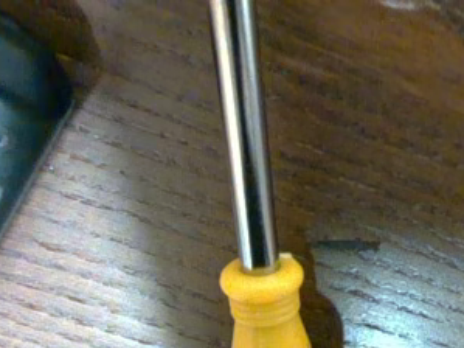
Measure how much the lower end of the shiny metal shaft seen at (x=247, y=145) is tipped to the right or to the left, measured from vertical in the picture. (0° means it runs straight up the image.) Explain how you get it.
Ends: lower (x=262, y=272); upper (x=231, y=0)
Result: 7 degrees to the right
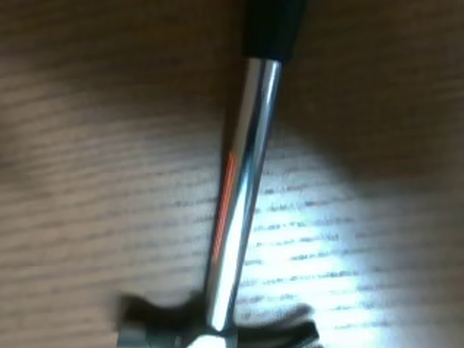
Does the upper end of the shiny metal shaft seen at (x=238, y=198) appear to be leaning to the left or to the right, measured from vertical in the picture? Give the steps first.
Ends: upper (x=265, y=59); lower (x=211, y=330)
Result: to the right
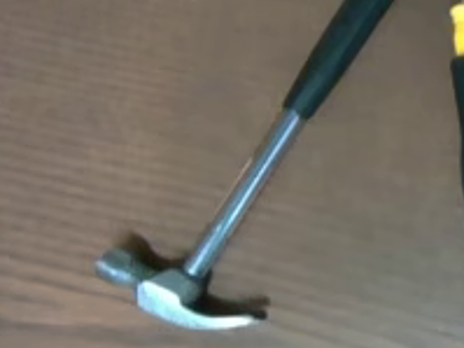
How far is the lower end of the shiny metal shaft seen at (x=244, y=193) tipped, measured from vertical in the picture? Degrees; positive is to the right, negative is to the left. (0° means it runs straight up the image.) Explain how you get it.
Ends: lower (x=191, y=277); upper (x=295, y=113)
Result: -32
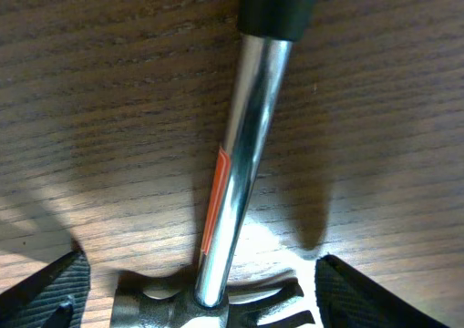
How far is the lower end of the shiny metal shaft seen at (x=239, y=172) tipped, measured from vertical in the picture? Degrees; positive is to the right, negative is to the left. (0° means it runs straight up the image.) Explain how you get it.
Ends: lower (x=208, y=307); upper (x=269, y=38)
Result: -13
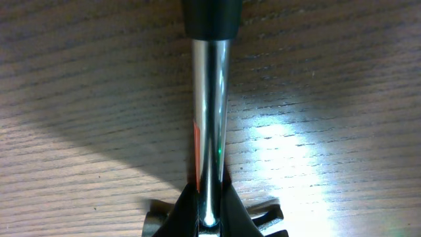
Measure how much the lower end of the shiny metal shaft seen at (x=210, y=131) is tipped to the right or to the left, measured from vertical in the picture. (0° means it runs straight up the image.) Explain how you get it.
Ends: lower (x=209, y=226); upper (x=211, y=40)
Result: 1 degree to the left
